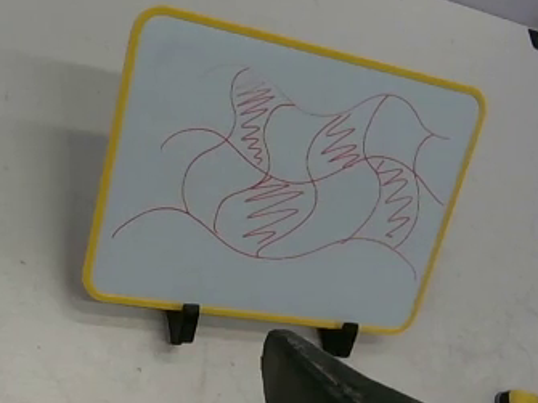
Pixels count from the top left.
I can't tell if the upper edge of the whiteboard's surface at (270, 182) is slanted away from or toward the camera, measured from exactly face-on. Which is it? Toward the camera.
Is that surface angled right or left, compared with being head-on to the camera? Right.
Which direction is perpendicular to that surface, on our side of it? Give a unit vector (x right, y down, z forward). x=0.45, y=0.22, z=-0.87
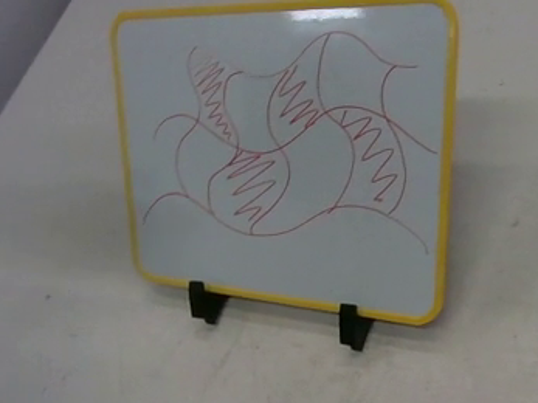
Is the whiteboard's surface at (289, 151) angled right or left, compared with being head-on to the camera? Left.
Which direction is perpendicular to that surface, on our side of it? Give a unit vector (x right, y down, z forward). x=-0.62, y=0.05, z=-0.78
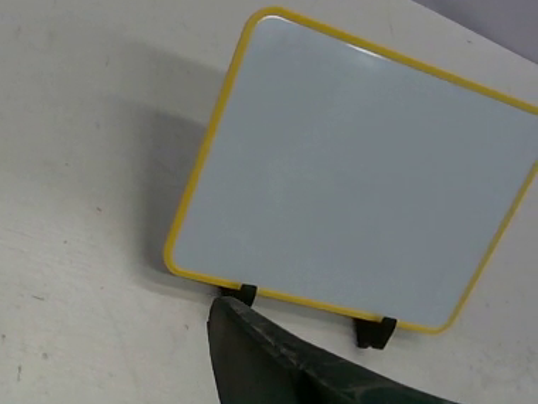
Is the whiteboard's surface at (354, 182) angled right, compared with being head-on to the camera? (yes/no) Yes.
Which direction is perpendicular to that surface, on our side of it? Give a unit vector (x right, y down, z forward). x=0.42, y=0.27, z=-0.87
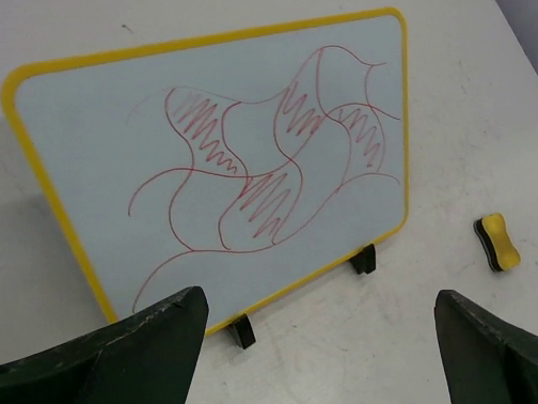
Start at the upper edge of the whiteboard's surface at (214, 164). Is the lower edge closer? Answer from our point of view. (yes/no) No.
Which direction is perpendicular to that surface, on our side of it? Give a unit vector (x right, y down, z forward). x=0.53, y=0.27, z=-0.80
